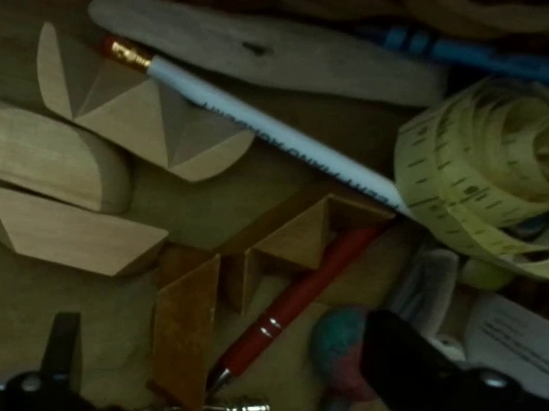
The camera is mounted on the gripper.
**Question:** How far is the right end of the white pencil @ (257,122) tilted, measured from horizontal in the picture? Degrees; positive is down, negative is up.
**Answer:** 29

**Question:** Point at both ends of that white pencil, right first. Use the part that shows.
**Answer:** (417,211) and (107,39)

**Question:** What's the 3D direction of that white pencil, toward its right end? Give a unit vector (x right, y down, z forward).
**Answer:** x=0.85, y=0.50, z=0.19

